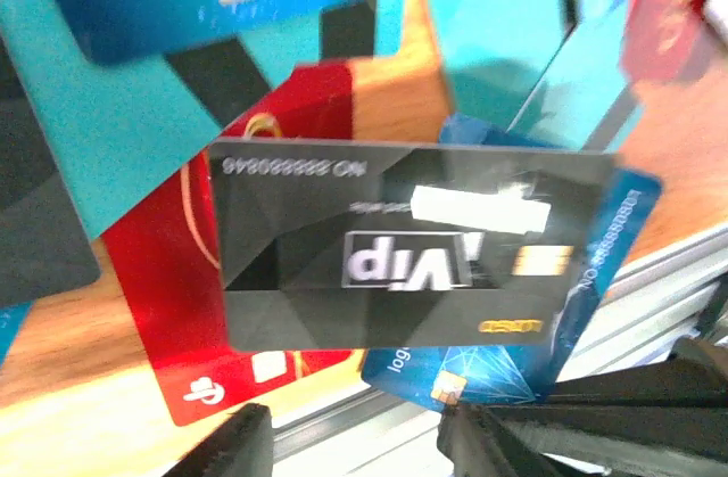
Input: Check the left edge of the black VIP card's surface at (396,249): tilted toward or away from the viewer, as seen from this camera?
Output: toward
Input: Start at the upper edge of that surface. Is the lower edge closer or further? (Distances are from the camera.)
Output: further
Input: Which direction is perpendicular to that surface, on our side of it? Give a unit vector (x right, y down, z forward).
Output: (0.15, 0.43, -0.89)
